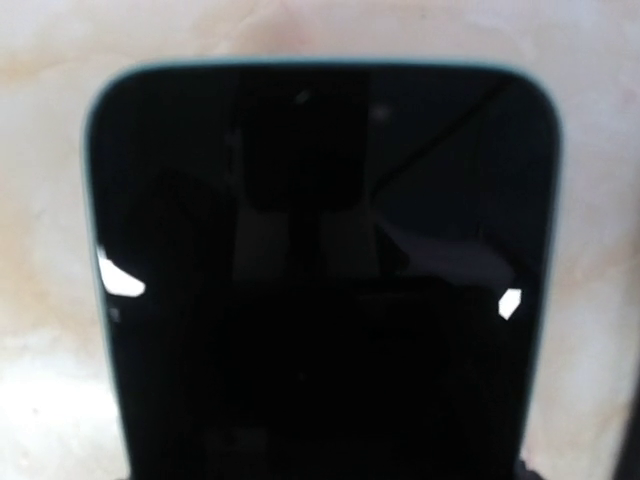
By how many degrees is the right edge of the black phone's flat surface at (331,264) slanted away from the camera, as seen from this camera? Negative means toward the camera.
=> 6
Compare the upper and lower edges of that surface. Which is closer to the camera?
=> Upper
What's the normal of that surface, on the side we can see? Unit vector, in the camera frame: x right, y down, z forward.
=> [0.08, 0.11, -0.99]
